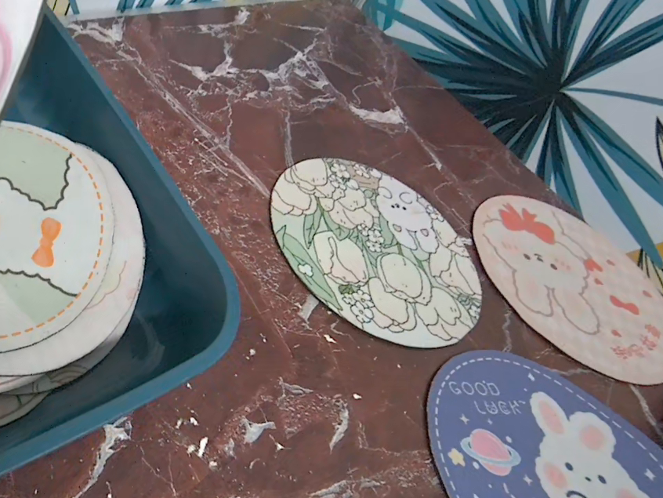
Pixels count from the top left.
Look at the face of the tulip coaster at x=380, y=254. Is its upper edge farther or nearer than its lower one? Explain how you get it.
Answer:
Normal (right, down, forward): [0.54, -0.57, -0.63]
Result: Farther.
